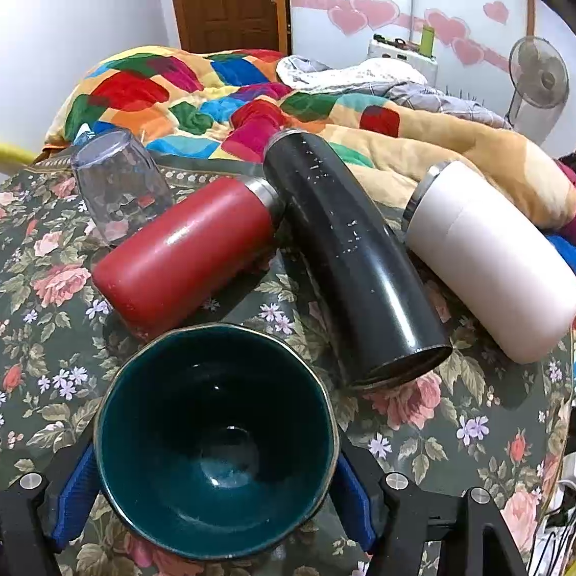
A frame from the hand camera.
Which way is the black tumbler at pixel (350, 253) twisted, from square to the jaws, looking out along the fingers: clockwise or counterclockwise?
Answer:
CCW.
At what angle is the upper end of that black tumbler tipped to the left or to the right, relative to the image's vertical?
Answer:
26 degrees left.
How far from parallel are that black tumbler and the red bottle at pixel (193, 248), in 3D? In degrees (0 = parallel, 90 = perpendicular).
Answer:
55 degrees.
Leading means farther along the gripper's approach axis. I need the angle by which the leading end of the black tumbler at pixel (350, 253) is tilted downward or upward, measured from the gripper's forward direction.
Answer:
48 degrees up.
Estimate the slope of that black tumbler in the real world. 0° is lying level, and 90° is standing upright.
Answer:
2 degrees.
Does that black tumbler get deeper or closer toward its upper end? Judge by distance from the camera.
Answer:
Deeper.
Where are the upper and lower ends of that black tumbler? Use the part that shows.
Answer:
(278, 133) and (402, 384)
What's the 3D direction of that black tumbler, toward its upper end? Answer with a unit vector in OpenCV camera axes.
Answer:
[-0.26, -0.80, 0.53]
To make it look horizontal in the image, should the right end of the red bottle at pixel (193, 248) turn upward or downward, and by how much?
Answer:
Turn it 39 degrees down.
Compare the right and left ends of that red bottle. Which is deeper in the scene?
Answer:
Right.
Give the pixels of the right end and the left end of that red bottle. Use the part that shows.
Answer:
(272, 188) and (116, 314)
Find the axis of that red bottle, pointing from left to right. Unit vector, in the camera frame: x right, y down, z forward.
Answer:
[0.64, -0.62, 0.46]
